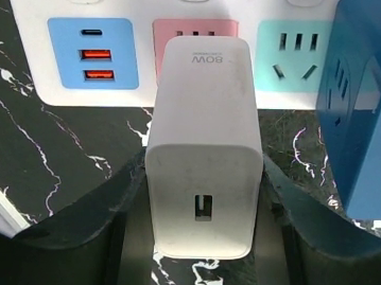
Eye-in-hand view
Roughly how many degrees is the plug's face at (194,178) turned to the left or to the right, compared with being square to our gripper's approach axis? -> to the left by 1 deg
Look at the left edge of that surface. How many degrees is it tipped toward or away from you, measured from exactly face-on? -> away from me by 4 deg
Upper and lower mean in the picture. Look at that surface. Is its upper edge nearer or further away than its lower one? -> nearer
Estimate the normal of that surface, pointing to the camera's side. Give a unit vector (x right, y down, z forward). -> (-0.07, 0.58, -0.81)
